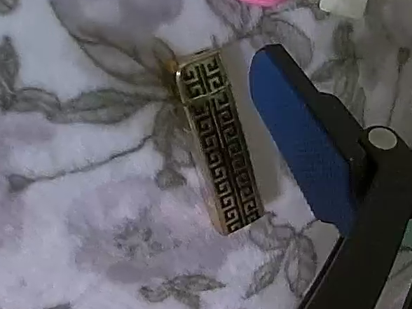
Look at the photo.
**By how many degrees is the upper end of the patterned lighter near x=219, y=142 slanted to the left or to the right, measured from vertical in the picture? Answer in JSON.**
{"direction": "left", "degrees": 15}

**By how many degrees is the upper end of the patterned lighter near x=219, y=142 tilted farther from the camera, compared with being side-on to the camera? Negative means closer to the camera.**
-22

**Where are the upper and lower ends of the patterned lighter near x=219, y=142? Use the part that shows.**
x=193, y=54 and x=241, y=230

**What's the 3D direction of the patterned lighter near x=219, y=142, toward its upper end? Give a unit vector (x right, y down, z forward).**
x=-0.26, y=-0.89, z=-0.37

